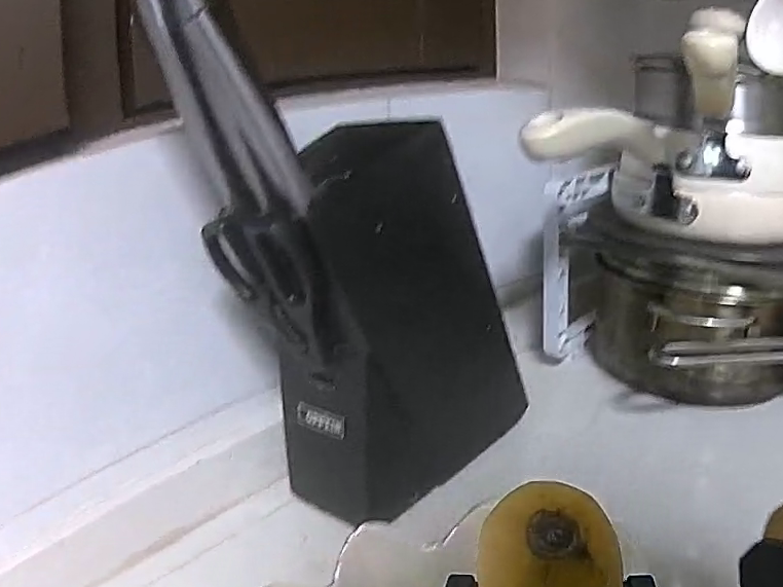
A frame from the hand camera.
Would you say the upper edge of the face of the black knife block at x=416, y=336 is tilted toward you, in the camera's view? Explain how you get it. Normal (right, down, forward): (0.69, 0.18, -0.70)
Result: yes
